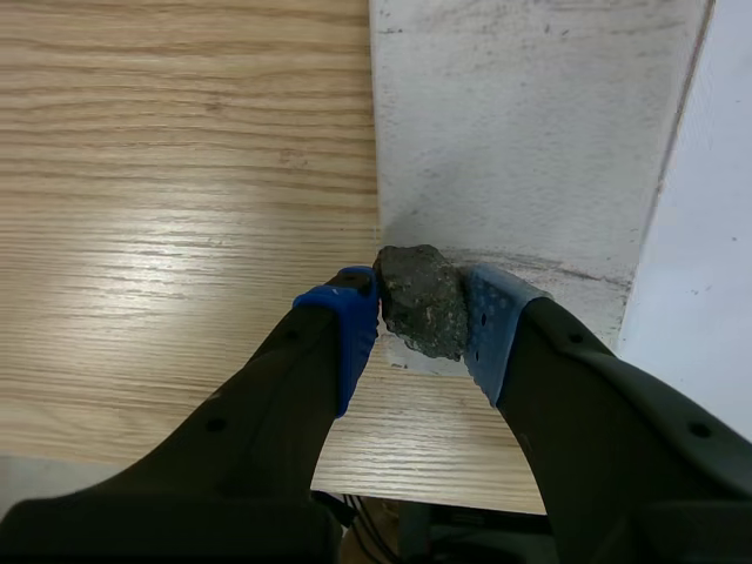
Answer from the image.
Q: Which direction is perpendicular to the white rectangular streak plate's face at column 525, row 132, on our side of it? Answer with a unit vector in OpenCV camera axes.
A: (-0.13, 0.51, -0.85)
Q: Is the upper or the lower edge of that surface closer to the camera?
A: Upper
